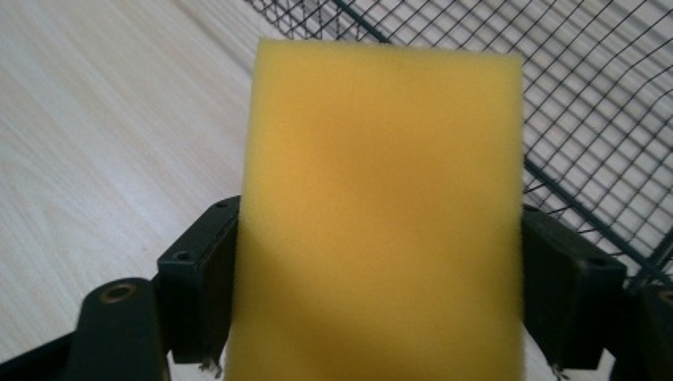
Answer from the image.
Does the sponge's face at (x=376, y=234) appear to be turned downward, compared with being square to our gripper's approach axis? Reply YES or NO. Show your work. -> Normal (right, down, forward): (0.02, -0.09, -1.00)
Fingers: (-0.01, -0.31, 0.95)
Result: NO
